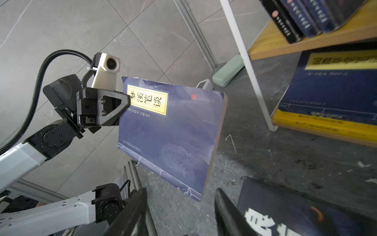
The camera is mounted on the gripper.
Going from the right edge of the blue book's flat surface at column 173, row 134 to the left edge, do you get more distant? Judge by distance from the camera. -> yes
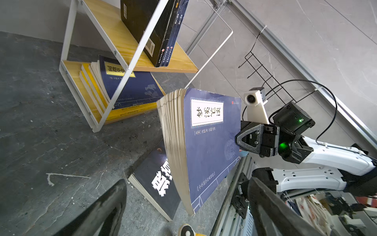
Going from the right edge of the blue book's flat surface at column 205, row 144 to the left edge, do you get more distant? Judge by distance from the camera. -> no
